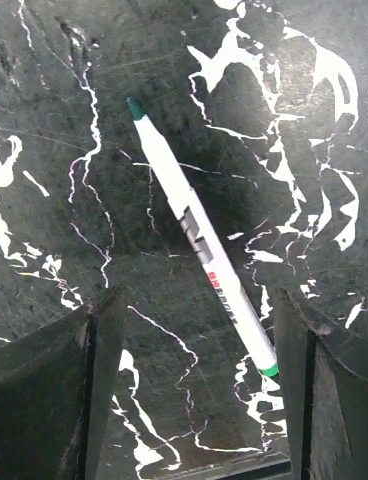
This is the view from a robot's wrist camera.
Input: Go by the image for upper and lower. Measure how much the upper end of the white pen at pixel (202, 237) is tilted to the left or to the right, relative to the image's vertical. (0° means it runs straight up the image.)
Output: to the left by 28°
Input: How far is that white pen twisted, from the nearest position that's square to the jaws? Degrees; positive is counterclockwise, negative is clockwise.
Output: 24
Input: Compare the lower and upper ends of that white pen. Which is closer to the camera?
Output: the upper end
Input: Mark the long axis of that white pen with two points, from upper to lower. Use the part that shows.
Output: (129, 97) and (274, 375)
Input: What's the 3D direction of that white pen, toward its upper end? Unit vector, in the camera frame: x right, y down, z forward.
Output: [-0.43, -0.78, -0.45]
